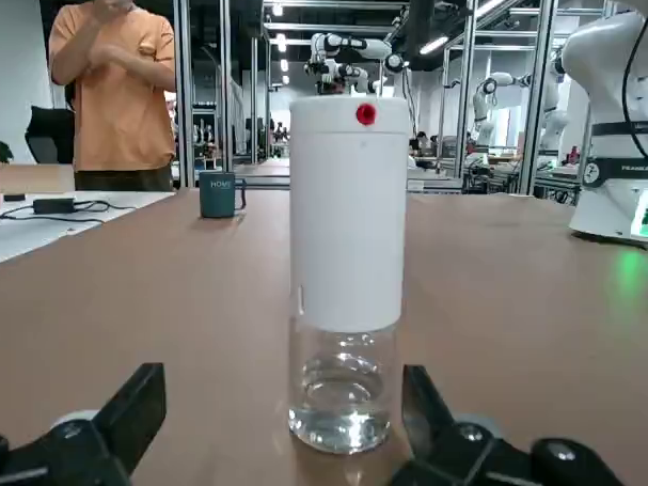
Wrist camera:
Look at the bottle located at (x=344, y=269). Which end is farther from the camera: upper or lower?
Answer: the lower end
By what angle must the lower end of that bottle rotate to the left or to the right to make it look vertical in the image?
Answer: turn it 3 degrees to the right
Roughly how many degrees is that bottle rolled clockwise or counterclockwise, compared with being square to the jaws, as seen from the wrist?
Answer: 2 degrees clockwise
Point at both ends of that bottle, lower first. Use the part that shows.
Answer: (x=334, y=453) and (x=354, y=96)
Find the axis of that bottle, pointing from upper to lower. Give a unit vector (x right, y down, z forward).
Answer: x=-0.04, y=0.96, z=0.29
